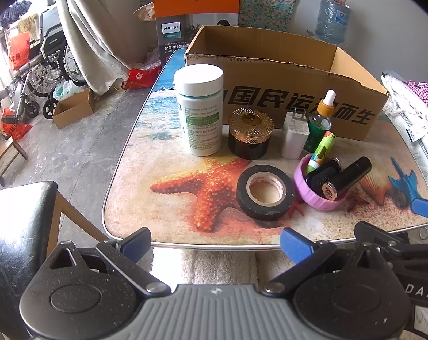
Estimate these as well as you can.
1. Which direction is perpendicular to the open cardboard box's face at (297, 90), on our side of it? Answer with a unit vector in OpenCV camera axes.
(-0.07, 0.82, -0.57)
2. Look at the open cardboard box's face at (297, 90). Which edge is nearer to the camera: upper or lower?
Upper
